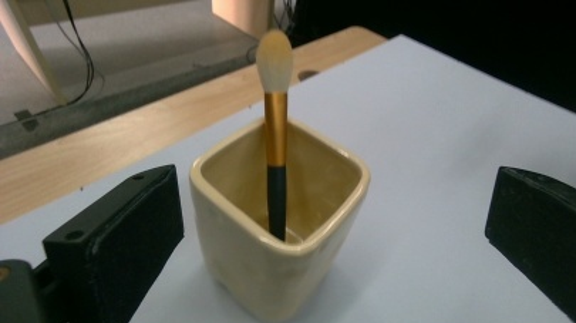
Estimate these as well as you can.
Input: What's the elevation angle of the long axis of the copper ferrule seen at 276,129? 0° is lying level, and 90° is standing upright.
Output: 54°
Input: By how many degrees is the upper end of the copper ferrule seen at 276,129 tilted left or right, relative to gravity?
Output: 7° left
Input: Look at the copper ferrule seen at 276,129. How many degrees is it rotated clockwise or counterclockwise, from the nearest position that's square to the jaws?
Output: 1° clockwise
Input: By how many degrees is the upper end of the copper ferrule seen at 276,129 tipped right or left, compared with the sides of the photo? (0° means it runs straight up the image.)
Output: 0°
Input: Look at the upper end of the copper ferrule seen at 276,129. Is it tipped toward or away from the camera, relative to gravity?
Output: Away from the camera
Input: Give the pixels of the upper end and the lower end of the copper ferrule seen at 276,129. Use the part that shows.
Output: 276,92 and 276,165
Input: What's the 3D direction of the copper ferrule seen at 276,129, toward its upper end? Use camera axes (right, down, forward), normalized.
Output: (0.01, -0.98, -0.19)
